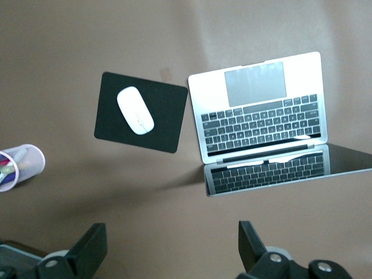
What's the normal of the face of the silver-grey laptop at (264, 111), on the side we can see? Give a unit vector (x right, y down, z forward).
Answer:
x=-0.04, y=0.14, z=-0.99
